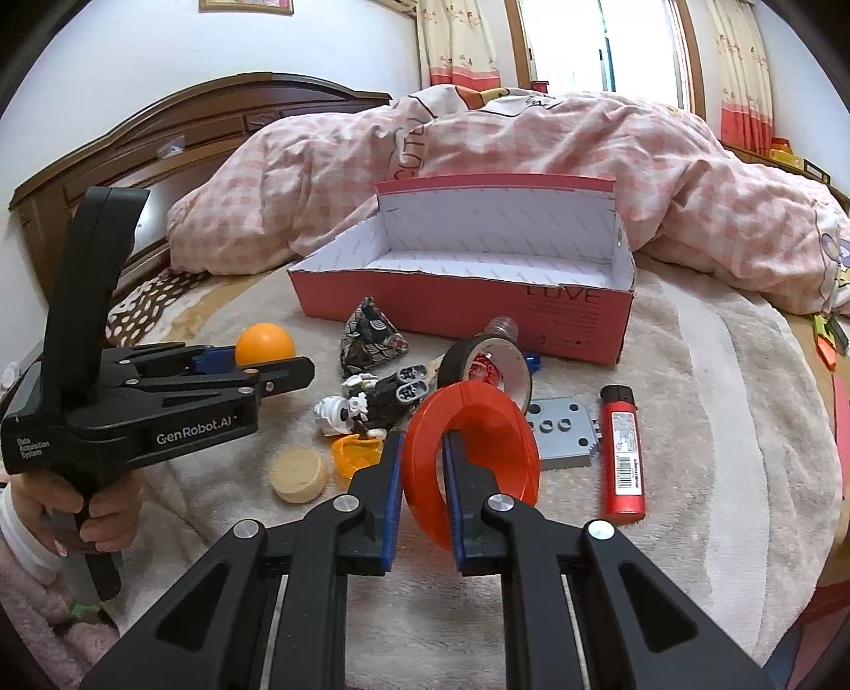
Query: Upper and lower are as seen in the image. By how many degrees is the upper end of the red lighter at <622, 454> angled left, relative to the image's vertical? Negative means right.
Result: 3
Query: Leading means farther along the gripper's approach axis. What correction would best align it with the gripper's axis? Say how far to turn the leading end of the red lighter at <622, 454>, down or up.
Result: Turn it down by 26°.
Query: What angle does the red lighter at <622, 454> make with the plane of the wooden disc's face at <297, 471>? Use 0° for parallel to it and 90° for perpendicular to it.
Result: 1°.
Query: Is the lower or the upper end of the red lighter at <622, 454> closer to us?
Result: The lower end.
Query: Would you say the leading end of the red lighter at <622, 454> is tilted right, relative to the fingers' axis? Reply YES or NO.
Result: YES
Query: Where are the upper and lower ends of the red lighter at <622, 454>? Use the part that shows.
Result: <615, 384> and <623, 525>
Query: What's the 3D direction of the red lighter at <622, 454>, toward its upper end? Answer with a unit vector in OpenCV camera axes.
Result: [0.32, -0.59, 0.74]
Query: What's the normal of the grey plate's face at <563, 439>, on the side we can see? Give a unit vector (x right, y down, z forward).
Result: [-0.13, -0.79, -0.60]
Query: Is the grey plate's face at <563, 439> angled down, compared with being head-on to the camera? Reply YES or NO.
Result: NO
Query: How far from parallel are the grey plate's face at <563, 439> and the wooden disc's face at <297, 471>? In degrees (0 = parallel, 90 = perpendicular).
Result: 2°.
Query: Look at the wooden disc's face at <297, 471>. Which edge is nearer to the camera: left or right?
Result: The right edge.
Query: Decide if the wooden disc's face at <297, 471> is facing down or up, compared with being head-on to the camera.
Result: Up.
